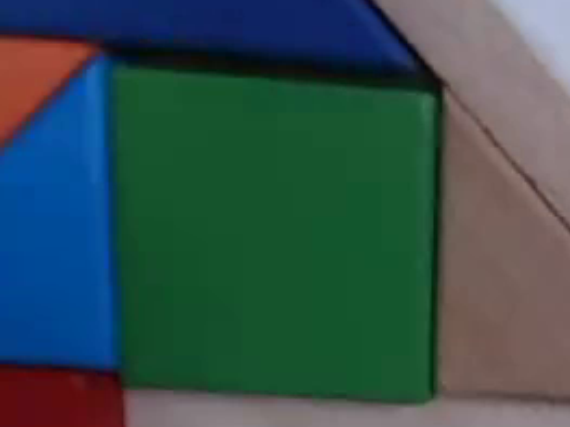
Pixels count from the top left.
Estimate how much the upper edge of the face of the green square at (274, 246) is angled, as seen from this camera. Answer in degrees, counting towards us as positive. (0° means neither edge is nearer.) 6
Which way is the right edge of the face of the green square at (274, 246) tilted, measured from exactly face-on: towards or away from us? towards us
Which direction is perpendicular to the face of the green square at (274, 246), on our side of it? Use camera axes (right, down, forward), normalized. x=-0.40, y=0.07, z=-0.91
